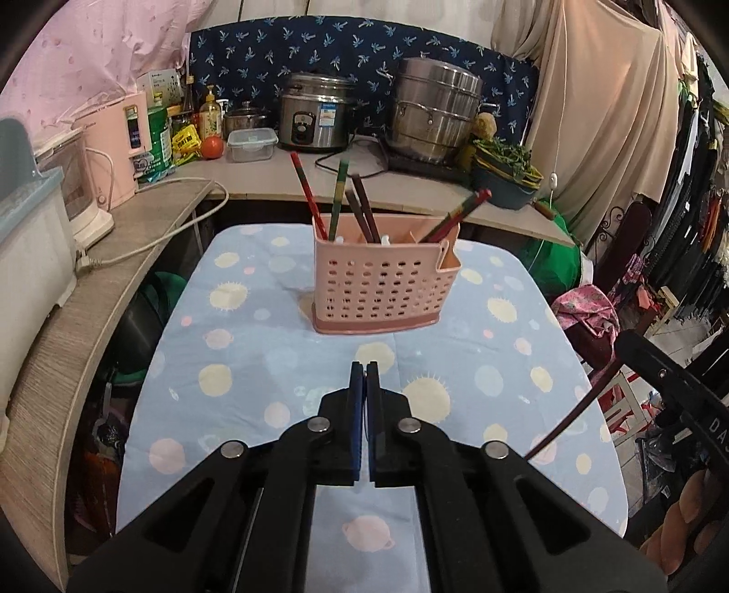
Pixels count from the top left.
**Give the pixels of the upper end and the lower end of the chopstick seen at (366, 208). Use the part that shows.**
(354, 173) and (378, 243)

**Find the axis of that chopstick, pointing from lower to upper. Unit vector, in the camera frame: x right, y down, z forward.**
(-0.27, -0.61, -0.75)

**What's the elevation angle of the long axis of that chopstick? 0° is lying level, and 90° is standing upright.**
66 degrees.

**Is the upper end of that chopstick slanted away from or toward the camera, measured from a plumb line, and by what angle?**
9 degrees toward.

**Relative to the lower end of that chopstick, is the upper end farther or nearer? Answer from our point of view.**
Nearer.

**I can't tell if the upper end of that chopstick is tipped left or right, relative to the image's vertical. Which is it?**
Left.

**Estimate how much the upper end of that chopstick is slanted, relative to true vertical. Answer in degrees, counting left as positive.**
23

